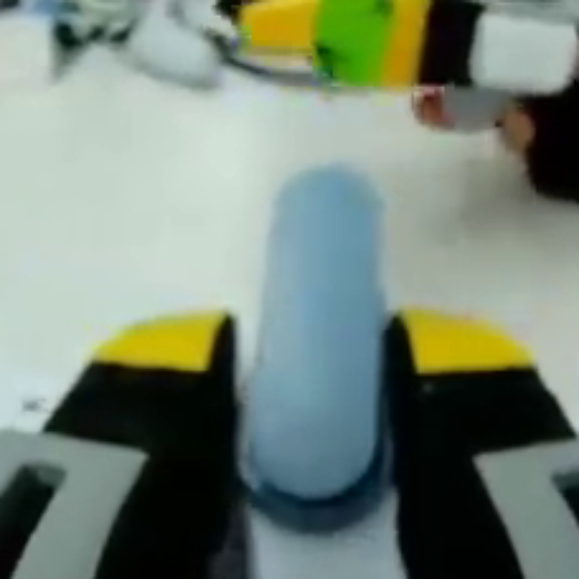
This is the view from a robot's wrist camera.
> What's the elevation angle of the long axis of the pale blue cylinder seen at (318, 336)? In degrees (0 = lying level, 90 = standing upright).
34 degrees
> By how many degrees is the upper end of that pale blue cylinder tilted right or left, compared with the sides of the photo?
3 degrees right
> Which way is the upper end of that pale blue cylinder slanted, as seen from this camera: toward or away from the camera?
away
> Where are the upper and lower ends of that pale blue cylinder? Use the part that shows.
(327, 165) and (310, 503)
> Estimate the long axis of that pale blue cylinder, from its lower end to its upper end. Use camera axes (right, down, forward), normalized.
x=0.08, y=-0.95, z=0.31
